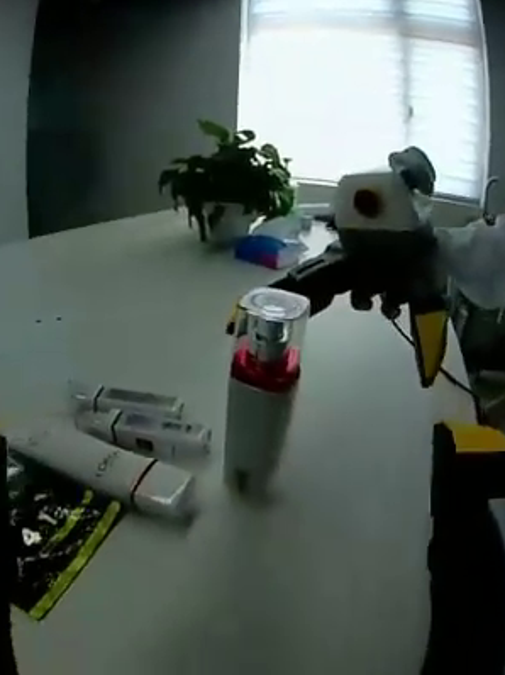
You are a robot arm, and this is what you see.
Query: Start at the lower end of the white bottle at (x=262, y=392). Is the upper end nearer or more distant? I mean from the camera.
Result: Nearer.
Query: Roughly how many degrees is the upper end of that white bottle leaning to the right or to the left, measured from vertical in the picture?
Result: 9° right.
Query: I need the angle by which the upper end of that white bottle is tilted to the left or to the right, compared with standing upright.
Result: 1° right.
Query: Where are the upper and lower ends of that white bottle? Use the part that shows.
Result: (x=276, y=288) and (x=244, y=495)
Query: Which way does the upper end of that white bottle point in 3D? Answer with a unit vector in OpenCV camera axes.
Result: (0.10, -0.92, -0.38)
